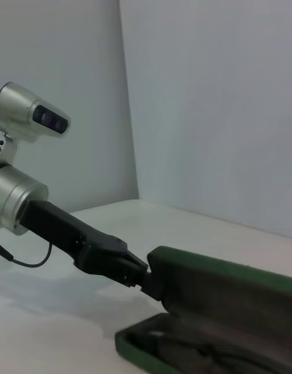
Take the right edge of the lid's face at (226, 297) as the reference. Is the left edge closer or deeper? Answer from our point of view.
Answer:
Deeper
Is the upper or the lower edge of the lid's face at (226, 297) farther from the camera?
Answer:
Lower
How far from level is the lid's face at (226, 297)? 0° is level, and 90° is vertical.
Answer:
82 degrees
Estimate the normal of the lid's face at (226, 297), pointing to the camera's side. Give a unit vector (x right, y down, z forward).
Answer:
(-0.67, 0.34, -0.66)
